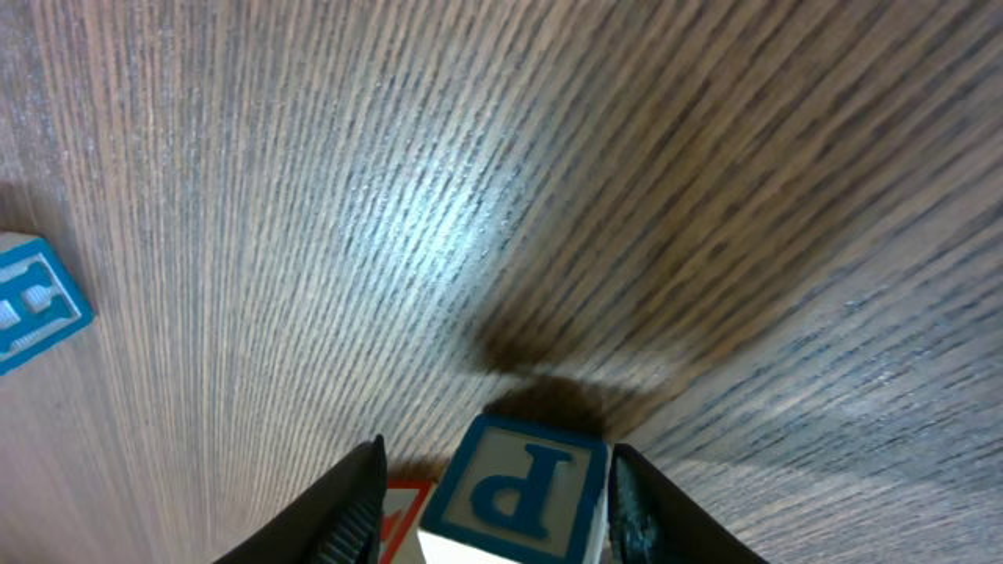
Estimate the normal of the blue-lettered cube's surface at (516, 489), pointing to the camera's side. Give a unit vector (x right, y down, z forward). (-0.13, -0.78, -0.61)
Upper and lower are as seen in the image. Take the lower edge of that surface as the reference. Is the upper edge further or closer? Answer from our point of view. Further
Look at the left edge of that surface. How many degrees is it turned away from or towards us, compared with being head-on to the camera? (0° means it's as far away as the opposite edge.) 7 degrees away from us
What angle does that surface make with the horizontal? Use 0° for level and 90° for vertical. 84 degrees
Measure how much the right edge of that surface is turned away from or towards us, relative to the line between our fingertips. 8 degrees towards us
